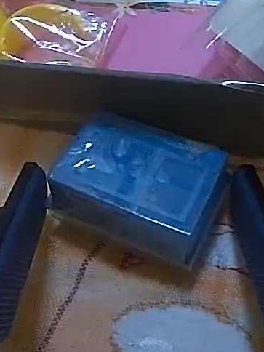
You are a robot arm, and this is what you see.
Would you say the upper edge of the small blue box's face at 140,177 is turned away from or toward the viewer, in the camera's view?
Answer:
away
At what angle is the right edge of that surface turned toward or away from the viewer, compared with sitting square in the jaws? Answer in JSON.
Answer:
{"direction": "toward", "degrees": 9}
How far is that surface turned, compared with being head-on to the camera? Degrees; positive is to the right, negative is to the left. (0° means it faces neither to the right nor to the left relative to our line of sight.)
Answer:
-10
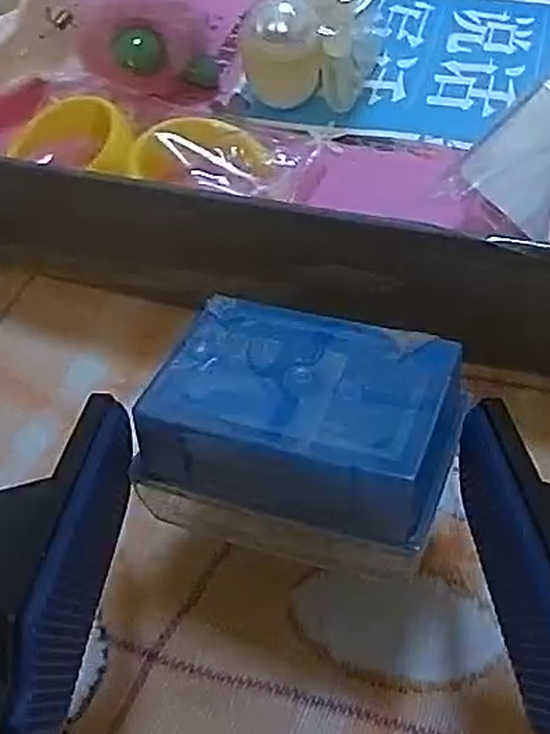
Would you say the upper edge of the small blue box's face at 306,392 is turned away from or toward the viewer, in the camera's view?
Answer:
away
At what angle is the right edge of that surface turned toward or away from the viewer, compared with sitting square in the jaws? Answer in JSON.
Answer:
{"direction": "toward", "degrees": 6}
